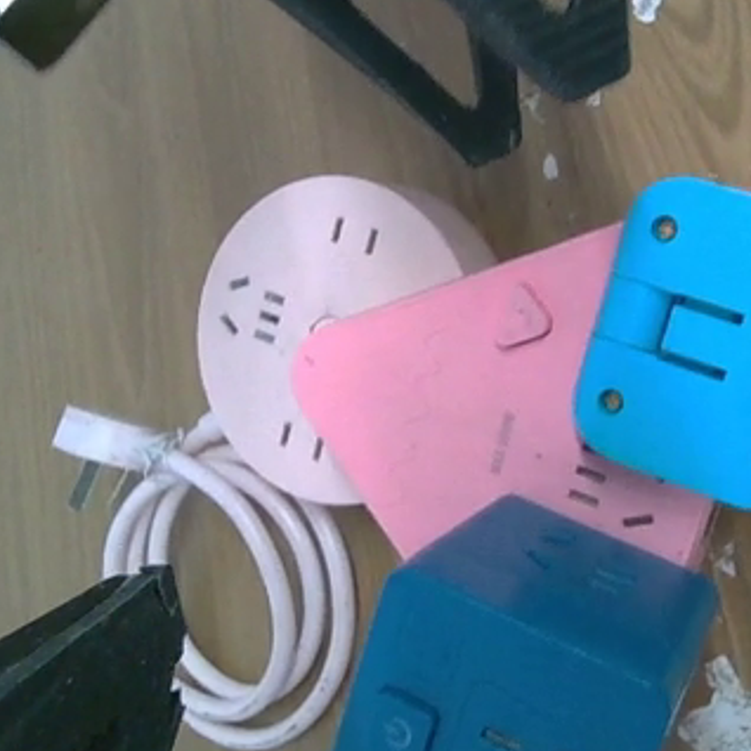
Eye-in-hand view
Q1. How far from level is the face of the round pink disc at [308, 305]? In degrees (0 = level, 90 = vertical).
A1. 12 degrees

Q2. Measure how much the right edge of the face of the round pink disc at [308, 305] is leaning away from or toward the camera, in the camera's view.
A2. toward the camera by 38 degrees

